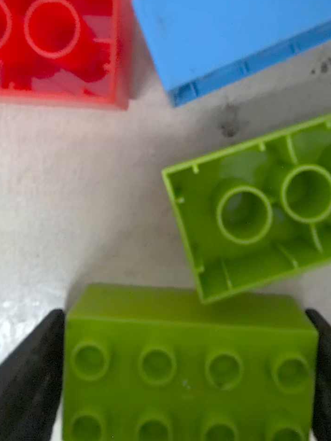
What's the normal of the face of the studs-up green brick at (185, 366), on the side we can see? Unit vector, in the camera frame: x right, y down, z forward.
(-0.07, 0.19, -0.98)
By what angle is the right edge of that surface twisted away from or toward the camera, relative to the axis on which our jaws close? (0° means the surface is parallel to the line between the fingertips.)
1° toward.
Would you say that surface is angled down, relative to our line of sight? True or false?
True.
